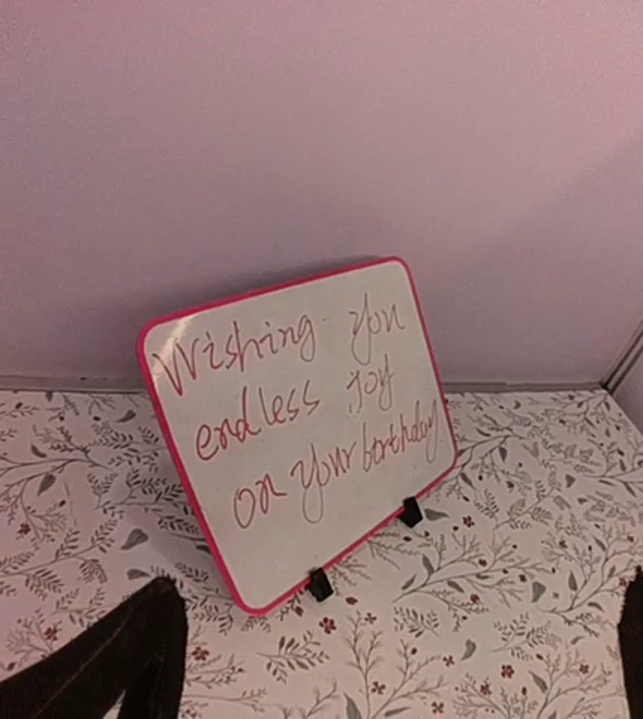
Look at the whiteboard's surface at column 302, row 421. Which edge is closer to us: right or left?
left
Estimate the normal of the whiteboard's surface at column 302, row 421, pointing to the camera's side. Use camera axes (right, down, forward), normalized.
[0.63, -0.09, -0.77]
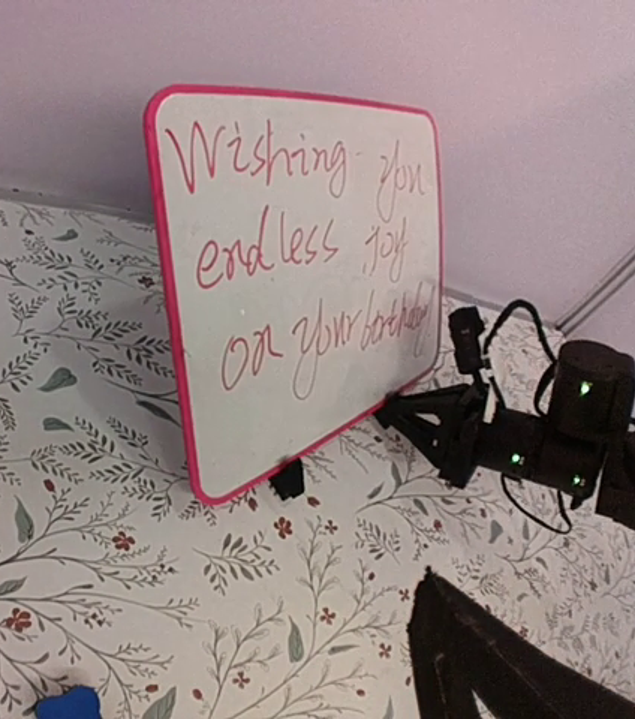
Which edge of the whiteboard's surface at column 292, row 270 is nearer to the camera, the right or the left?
left
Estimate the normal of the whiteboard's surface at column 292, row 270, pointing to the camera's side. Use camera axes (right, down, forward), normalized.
[0.78, 0.20, -0.60]
